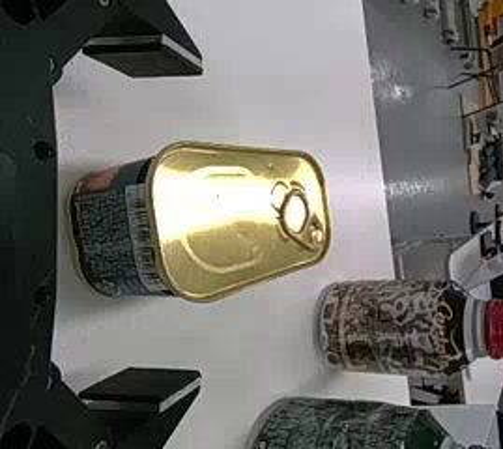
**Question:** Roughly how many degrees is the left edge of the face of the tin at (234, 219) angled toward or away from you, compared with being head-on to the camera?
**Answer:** 45° toward me

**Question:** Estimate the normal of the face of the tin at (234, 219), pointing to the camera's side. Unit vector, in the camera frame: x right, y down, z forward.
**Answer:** x=0.72, y=-0.09, z=-0.68

